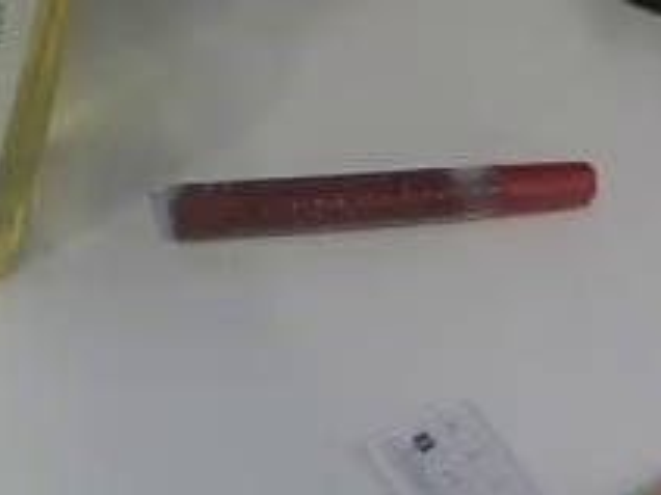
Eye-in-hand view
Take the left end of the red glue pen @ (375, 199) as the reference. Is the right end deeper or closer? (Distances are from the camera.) deeper
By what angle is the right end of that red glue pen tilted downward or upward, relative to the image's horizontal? up by 4 degrees
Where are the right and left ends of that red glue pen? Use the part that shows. (597, 182) and (161, 215)
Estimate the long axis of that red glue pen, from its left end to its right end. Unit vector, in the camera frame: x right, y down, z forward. (0.91, -0.06, 0.42)
